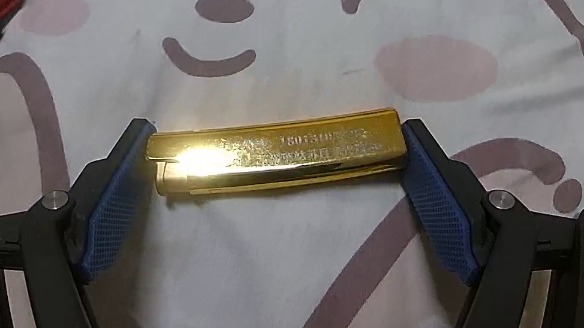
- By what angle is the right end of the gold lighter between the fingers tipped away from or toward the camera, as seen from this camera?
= 1 degree away
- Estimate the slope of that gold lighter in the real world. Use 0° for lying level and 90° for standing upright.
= 1 degree
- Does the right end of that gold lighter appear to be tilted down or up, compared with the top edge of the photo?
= up
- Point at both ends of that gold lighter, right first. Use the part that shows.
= <404, 133> and <146, 170>
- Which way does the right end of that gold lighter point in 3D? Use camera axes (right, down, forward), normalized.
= [0.99, -0.15, 0.05]
